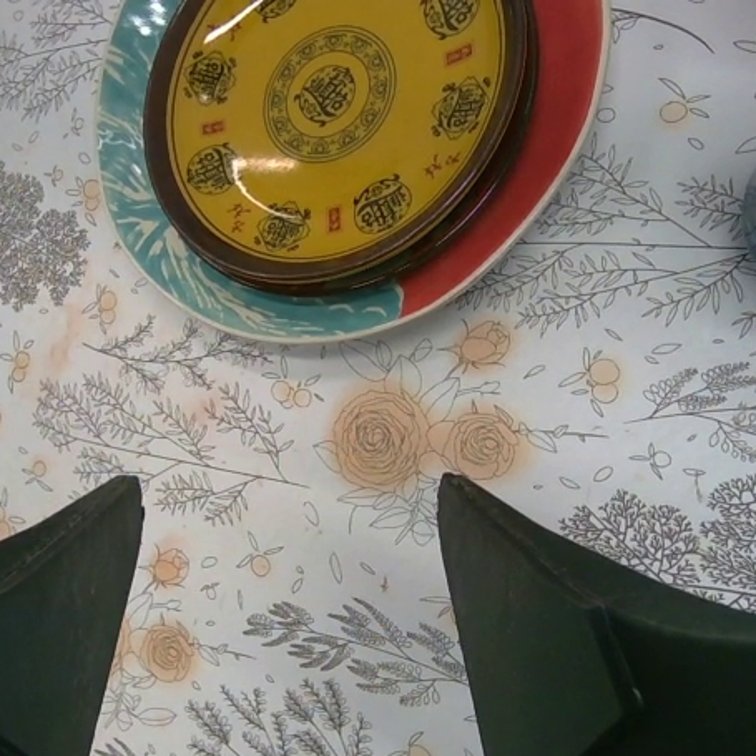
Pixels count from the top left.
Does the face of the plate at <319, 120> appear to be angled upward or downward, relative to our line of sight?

Up

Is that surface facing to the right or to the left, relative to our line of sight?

Left

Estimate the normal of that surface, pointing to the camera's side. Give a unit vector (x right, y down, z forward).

(-0.30, -0.14, -0.94)

